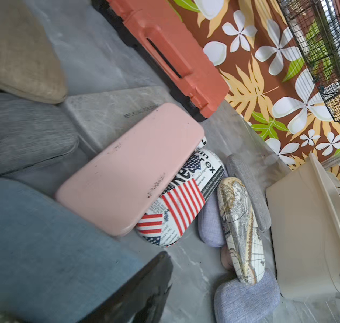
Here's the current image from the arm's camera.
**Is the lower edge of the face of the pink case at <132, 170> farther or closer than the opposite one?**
closer

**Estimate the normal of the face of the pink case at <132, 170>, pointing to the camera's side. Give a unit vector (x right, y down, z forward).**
(0.23, -0.39, -0.89)

